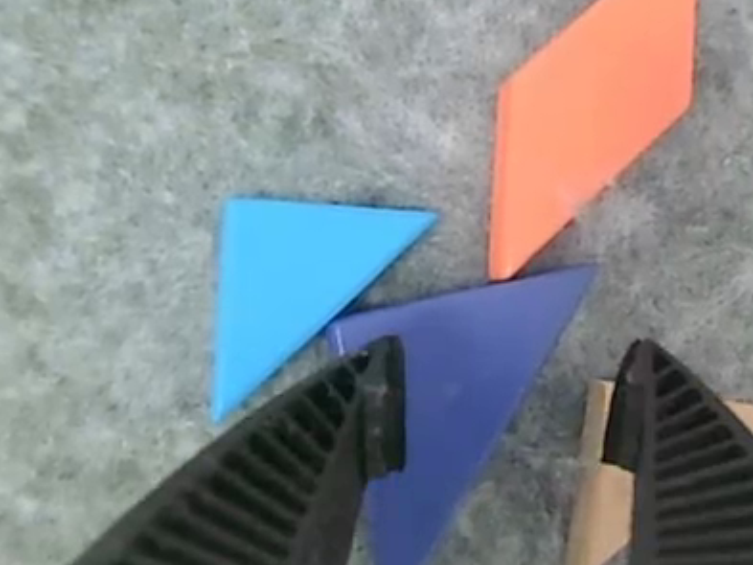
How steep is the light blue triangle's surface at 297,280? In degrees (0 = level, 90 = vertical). 2°
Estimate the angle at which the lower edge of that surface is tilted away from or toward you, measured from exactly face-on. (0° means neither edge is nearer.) Away from me by 2°
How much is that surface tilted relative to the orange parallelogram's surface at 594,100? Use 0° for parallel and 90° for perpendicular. 2°
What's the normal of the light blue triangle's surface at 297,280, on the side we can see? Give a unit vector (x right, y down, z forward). x=0.16, y=0.03, z=-0.99
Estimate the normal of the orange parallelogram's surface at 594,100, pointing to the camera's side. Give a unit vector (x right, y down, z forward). x=0.13, y=0.01, z=-0.99
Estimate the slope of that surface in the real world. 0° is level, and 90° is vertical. 2°
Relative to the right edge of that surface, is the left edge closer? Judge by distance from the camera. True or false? True
